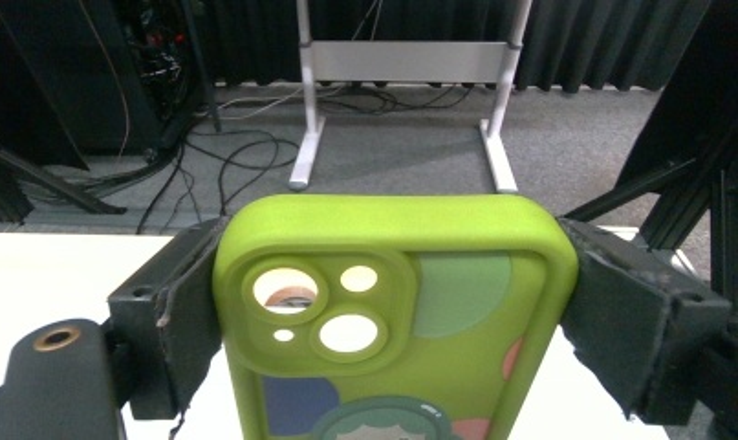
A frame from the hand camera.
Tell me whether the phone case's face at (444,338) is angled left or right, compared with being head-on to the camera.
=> Right.
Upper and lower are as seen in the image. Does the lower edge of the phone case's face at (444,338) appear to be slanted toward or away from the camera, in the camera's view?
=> Away.
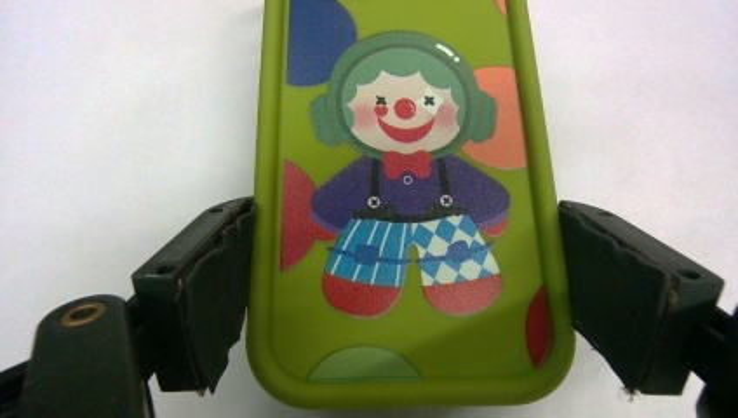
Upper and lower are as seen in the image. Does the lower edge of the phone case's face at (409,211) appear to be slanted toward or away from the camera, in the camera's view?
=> Toward.
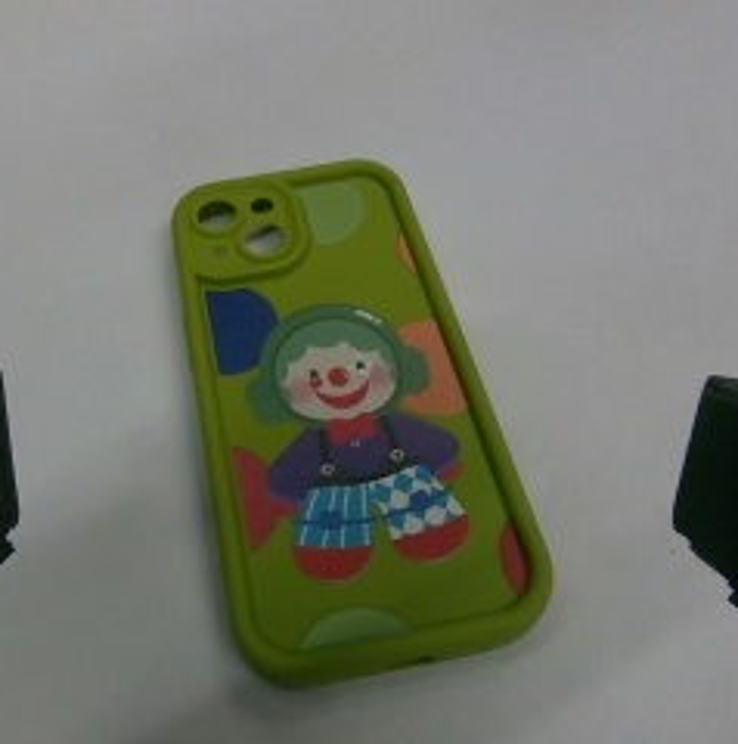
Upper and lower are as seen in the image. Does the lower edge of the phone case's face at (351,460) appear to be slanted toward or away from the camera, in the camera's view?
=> Toward.
